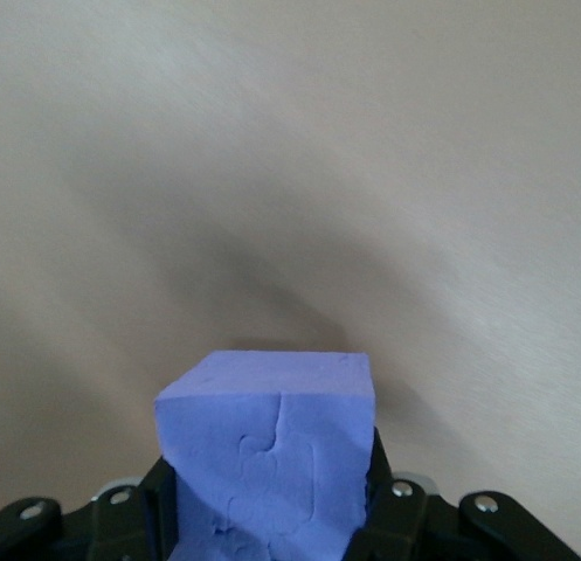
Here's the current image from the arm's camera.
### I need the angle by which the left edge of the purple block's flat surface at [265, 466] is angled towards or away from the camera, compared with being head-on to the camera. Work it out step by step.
Normal (right, down, forward): [-0.12, 0.09, -0.99]
Result: away by 11 deg

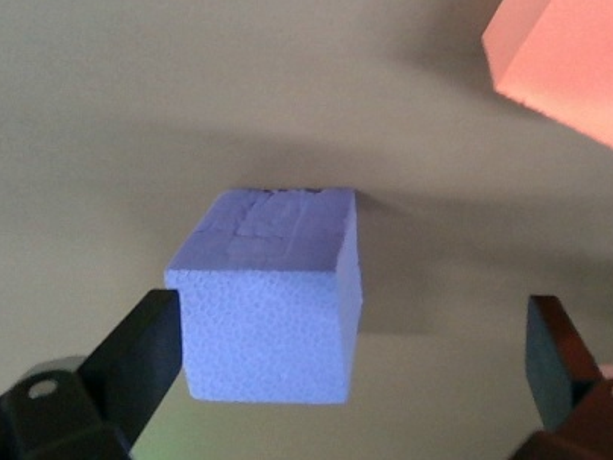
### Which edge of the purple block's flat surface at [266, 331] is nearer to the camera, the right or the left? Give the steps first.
Normal (right, down, forward): [-0.19, 0.52, -0.83]
Result: right

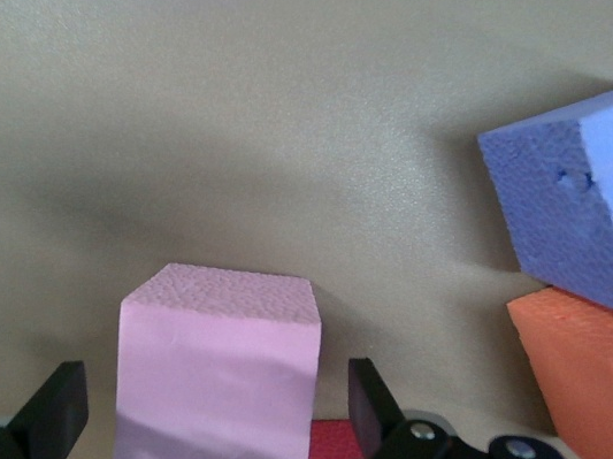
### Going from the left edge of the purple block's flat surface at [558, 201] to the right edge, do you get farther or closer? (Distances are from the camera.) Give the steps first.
Normal (right, down, forward): [-0.94, 0.35, -0.05]
Result: closer

